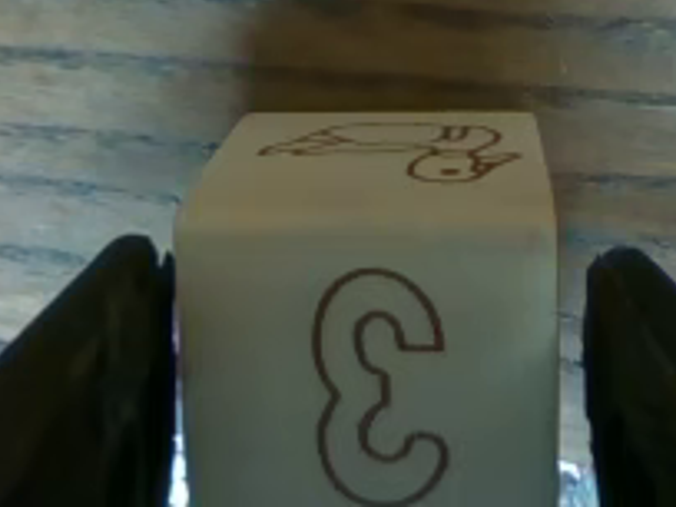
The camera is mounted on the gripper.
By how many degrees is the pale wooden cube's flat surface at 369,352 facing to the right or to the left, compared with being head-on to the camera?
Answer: to the left by 5 degrees
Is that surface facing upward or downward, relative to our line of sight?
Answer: downward
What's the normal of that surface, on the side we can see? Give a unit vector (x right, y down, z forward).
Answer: (-0.10, 0.30, -0.95)
